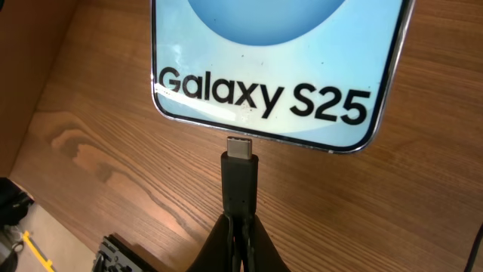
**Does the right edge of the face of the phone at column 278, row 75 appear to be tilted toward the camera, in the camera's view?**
Yes.

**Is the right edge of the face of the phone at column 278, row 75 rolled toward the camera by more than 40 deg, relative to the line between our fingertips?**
No.

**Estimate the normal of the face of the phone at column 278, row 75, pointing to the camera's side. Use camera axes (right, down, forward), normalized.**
x=-0.37, y=0.22, z=-0.90

